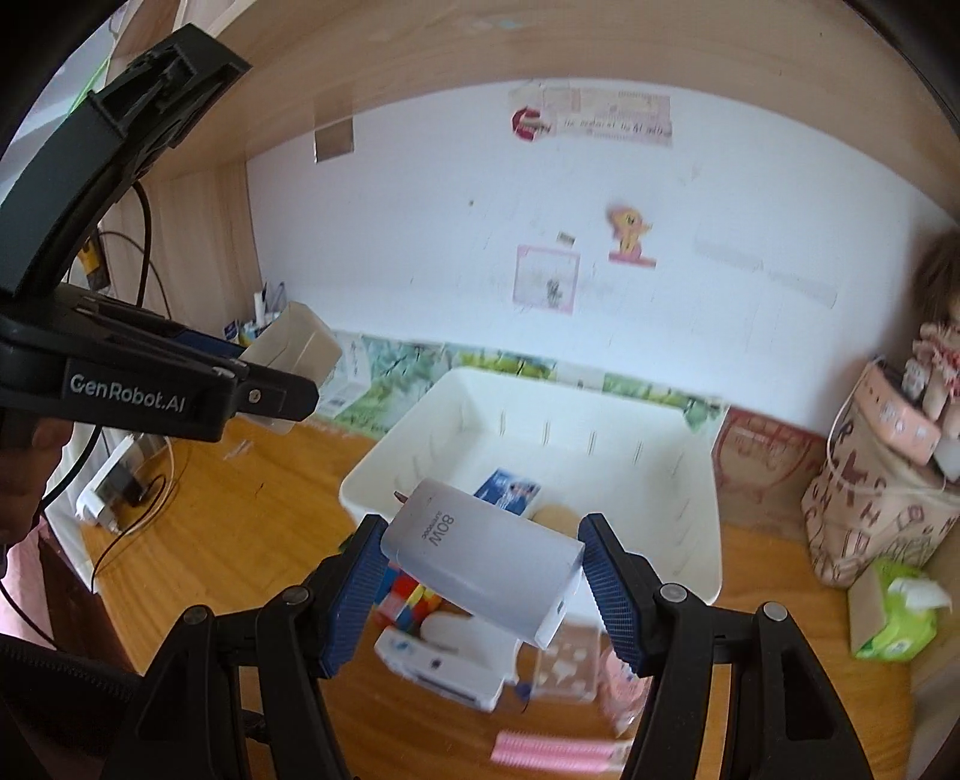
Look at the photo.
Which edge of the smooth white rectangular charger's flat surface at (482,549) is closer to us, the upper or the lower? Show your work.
Normal (right, down, forward): [-0.19, -0.71, -0.68]
Result: Lower
